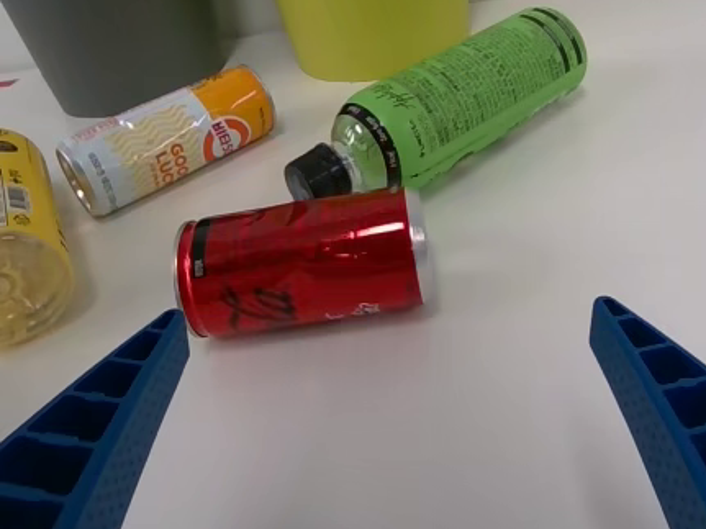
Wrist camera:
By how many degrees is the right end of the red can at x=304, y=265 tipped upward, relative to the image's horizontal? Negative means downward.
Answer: 7
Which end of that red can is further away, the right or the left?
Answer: The left end
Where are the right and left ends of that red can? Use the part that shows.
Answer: x=428, y=249 and x=174, y=281
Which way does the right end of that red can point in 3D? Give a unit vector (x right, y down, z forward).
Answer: [0.99, -0.12, -0.08]
